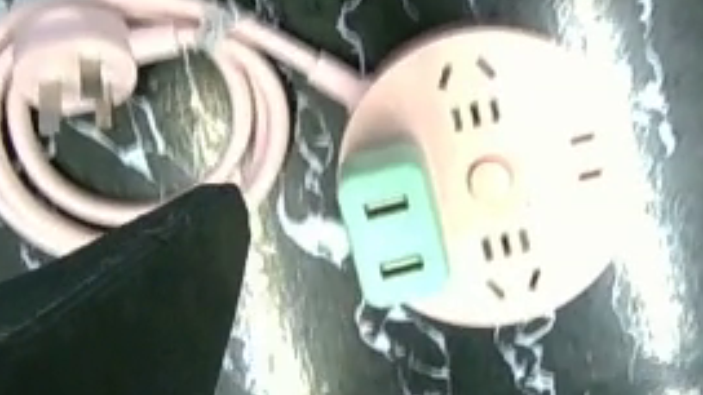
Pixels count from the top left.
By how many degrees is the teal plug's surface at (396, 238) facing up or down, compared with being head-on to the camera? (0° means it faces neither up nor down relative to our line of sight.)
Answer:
down by 16°
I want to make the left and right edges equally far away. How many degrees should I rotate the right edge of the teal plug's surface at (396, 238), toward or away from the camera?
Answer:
turn it away from the camera by 2°
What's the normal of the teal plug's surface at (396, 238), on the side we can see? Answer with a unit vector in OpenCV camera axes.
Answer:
(-0.07, 0.23, -0.97)
